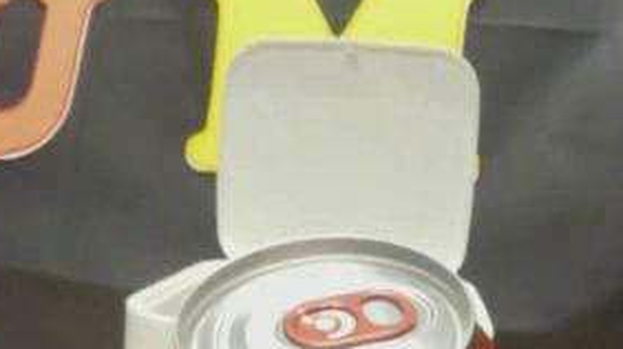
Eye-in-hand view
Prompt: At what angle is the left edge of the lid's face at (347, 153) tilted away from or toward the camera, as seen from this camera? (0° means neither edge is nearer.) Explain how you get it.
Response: Normal (right, down, forward): [-0.15, 0.09, -0.98]
Result: 6 degrees away

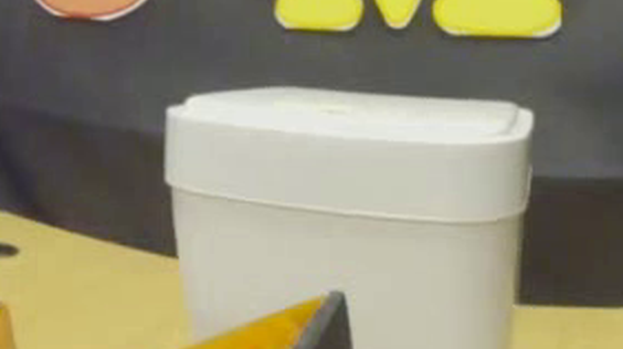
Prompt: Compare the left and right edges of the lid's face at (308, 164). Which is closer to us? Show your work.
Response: Normal (right, down, forward): [-0.32, 0.23, -0.92]
Result: right

